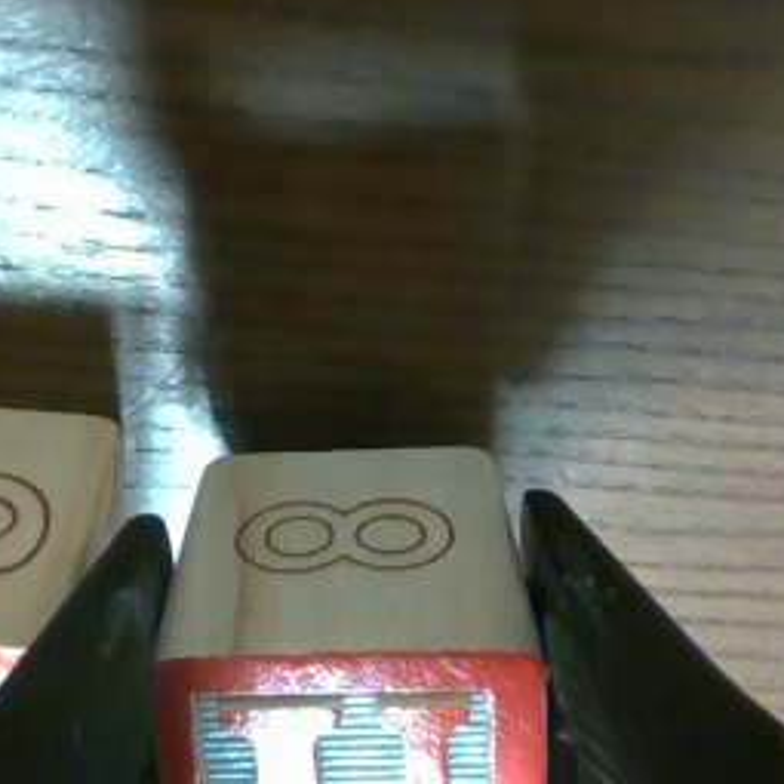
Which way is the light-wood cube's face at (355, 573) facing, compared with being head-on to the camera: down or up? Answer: up
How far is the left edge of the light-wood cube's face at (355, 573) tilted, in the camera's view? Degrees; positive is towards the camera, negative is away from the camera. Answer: -2
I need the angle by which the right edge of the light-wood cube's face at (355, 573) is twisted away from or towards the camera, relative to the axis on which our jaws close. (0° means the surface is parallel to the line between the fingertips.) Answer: 2 degrees towards the camera
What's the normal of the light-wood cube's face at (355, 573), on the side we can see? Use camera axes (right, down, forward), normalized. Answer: [0.00, -0.79, -0.61]
